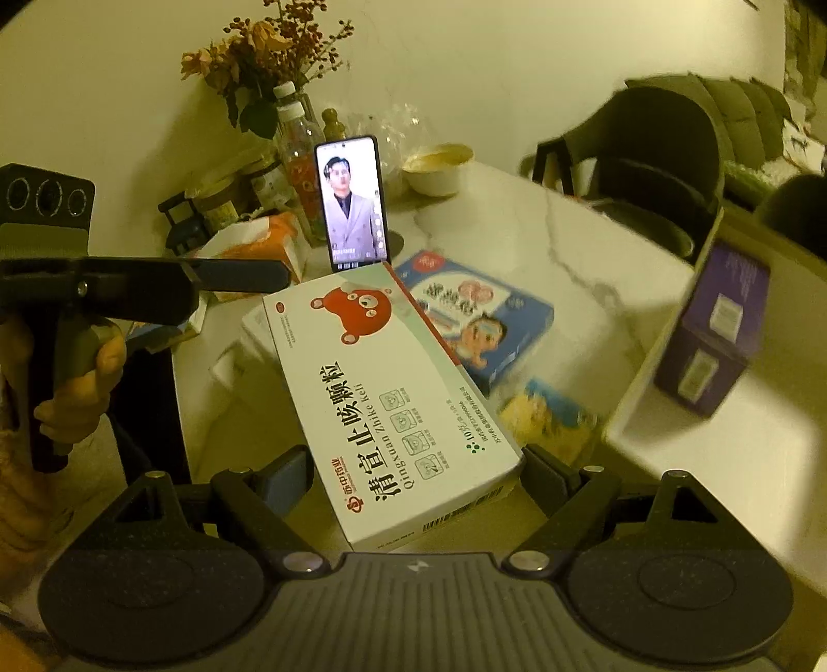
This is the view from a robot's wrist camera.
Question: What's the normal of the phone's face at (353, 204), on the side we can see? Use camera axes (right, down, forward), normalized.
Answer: (-0.06, 0.43, -0.90)

